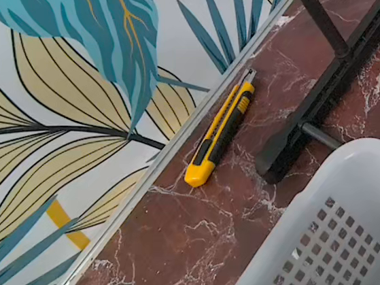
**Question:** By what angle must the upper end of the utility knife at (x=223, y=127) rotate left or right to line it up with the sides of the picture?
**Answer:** Turn it 30° left.

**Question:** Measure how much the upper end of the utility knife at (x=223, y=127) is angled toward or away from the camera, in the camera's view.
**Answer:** 19° away from the camera.

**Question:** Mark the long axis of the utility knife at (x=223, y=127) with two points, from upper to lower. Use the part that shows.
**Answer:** (x=255, y=72) and (x=189, y=186)

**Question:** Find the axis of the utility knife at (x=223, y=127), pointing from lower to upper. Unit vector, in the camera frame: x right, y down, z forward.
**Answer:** (0.49, -0.83, 0.27)

